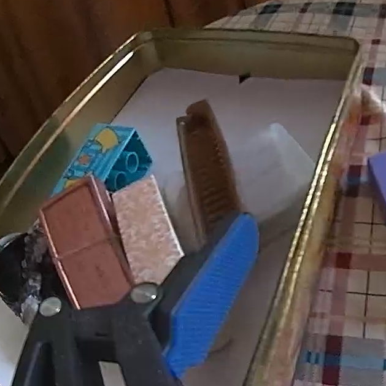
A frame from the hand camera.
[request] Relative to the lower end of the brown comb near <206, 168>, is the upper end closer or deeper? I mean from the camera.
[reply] Deeper
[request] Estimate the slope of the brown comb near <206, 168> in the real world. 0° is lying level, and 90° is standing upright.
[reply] 1°
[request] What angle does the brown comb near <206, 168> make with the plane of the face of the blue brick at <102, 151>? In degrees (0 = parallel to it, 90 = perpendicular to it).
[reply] 0°
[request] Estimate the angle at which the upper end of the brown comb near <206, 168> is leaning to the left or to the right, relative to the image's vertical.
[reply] 11° left
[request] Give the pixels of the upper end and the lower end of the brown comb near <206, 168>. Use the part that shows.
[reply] <196, 100> and <221, 235>
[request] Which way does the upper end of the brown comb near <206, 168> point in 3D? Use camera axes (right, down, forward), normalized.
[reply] [-0.11, -0.73, 0.67]
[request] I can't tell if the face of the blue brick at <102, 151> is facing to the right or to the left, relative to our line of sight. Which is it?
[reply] Left
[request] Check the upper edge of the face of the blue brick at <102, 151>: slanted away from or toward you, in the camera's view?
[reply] Away
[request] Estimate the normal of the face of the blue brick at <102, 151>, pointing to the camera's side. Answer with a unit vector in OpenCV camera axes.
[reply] [-0.35, -0.60, -0.72]
